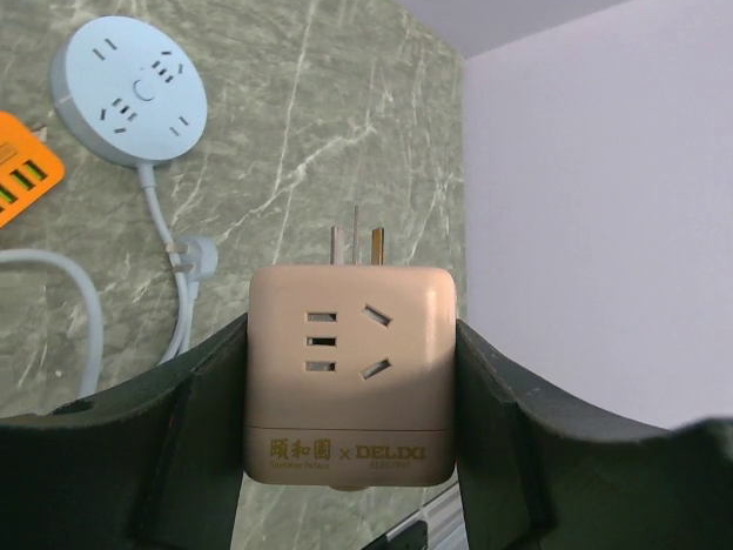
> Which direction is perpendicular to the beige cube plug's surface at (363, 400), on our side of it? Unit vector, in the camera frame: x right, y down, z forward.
x=0.00, y=-0.11, z=-0.99
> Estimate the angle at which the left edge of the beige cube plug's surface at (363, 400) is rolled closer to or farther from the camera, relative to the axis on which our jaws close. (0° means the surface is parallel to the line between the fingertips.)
2 degrees closer.
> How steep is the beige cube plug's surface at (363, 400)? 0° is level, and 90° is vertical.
50 degrees.
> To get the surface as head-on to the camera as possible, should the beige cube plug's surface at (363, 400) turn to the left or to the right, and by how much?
0 degrees.
